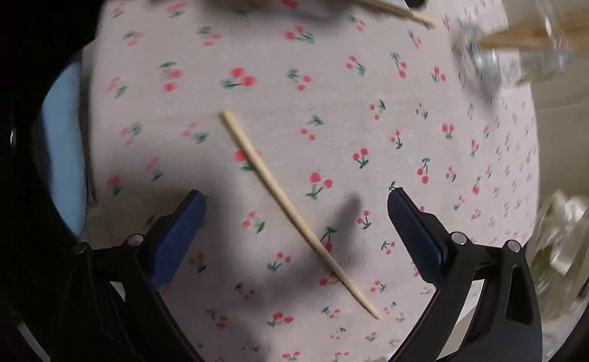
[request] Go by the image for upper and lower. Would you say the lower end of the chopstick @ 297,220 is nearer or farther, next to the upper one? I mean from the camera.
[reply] Farther.
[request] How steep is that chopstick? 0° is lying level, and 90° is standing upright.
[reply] 0 degrees.
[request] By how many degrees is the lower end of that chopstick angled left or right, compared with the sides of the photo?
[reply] 37 degrees right.
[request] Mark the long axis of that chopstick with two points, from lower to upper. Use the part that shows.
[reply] 380,320 and 223,110
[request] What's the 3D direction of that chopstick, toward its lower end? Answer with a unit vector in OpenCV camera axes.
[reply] x=0.56, y=0.81, z=0.17
